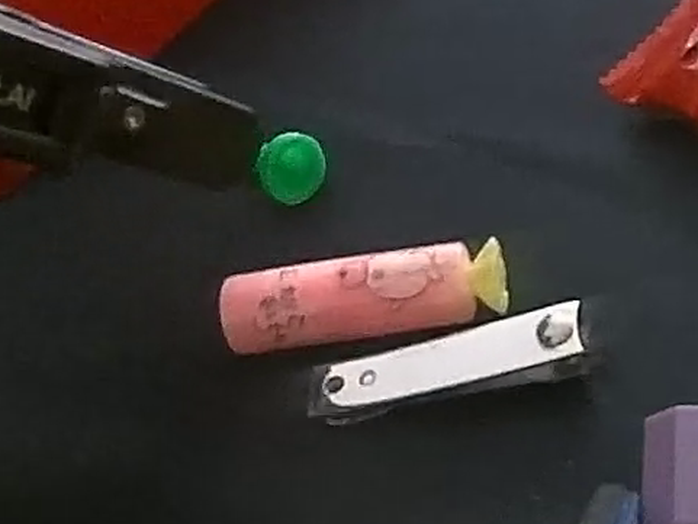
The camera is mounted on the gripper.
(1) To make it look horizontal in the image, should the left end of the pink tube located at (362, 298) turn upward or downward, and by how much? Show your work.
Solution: Ends: left (220, 322); right (505, 274)
Result: Turn it upward by 9°.
